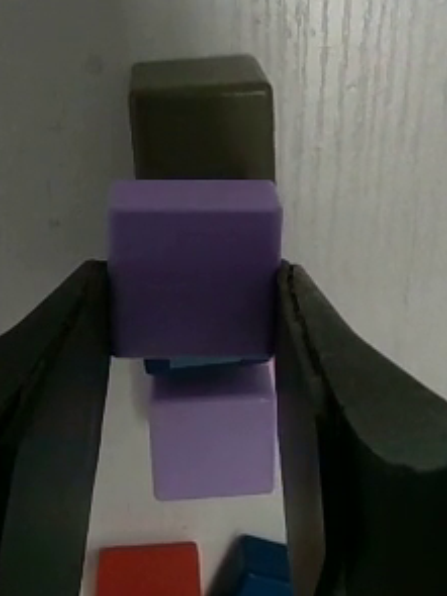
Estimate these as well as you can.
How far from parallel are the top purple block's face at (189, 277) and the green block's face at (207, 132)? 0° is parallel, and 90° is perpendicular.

3°

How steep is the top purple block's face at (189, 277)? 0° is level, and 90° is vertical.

5°

